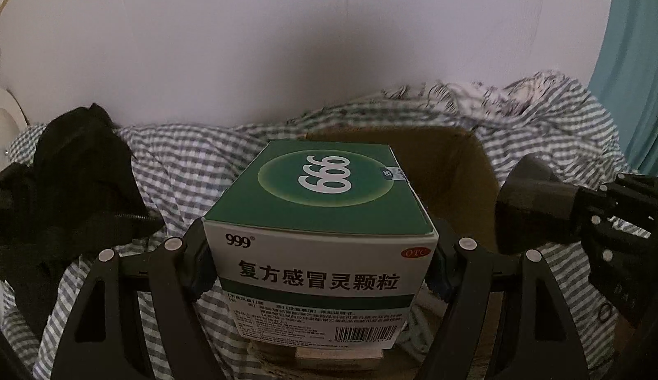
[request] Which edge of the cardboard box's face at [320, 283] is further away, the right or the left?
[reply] The left edge
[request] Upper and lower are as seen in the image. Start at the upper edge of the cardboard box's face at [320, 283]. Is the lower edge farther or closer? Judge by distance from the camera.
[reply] Farther
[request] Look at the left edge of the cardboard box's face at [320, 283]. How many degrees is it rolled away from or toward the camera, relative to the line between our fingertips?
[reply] 7 degrees away from the camera
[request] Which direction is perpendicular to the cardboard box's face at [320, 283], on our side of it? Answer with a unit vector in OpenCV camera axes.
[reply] x=-0.07, y=0.47, z=-0.88
